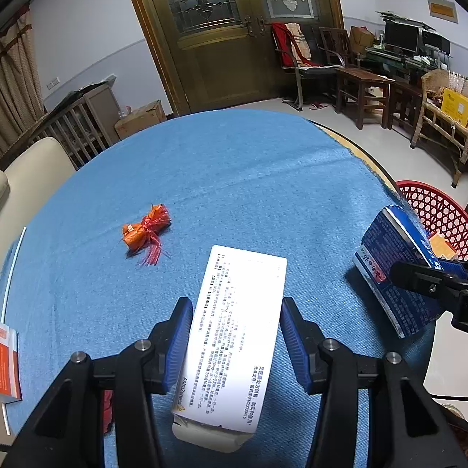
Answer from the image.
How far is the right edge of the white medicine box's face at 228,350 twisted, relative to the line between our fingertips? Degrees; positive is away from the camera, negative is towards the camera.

-2

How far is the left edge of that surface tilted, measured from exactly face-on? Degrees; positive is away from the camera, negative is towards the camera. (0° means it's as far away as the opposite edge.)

3

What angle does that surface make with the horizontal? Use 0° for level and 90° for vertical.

11°

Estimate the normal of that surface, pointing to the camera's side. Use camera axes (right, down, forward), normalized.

x=-0.03, y=-0.61, z=-0.79

